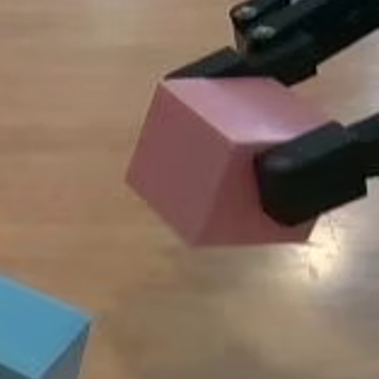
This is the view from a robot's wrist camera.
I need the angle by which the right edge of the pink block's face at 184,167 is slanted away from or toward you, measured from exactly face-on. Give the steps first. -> Normal (right, down, forward): x=-0.80, y=0.03, z=-0.60
Result: 54 degrees toward
